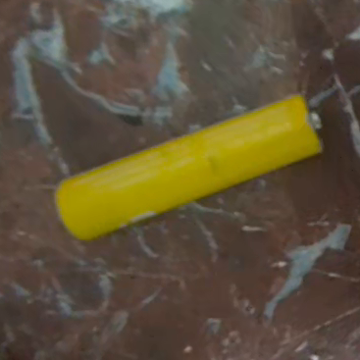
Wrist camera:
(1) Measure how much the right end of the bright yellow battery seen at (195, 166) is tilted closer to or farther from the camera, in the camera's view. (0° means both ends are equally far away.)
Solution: 15 degrees closer
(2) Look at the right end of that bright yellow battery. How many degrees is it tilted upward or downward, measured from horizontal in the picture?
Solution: 21 degrees up
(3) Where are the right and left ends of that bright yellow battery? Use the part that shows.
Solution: (312, 120) and (61, 219)
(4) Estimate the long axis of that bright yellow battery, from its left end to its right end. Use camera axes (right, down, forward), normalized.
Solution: x=0.89, y=-0.36, z=-0.27
